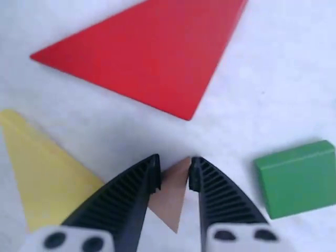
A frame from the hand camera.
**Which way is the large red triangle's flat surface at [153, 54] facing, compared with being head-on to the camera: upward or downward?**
down

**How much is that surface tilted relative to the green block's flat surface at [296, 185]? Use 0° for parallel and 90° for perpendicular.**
0°

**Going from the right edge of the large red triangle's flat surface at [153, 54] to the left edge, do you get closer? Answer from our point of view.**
no

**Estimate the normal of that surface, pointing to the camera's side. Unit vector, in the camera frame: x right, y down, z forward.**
x=-0.09, y=0.48, z=-0.87

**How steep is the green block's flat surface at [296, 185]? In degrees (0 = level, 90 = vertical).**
2°

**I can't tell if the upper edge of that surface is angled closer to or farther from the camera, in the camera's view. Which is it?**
closer

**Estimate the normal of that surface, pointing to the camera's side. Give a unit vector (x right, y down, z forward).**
x=-0.09, y=0.48, z=-0.87

